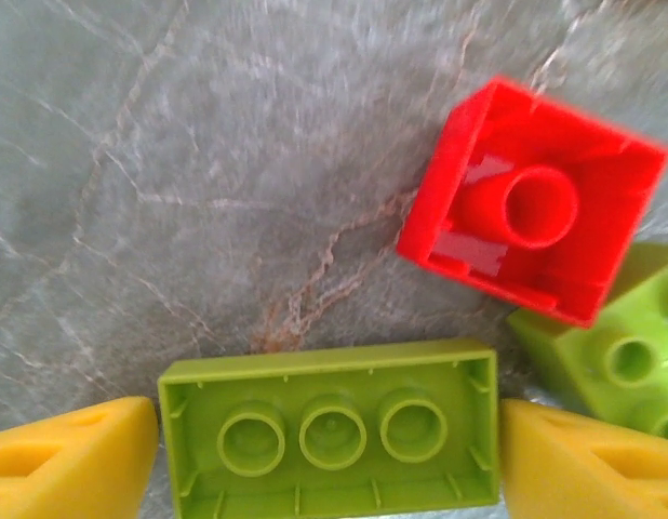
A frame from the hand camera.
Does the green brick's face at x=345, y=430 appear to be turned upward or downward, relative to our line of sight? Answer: down
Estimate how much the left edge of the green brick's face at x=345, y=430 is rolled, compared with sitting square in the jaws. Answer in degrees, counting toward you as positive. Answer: 2
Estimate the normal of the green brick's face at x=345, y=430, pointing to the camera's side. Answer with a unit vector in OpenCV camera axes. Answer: x=0.05, y=0.11, z=-0.99
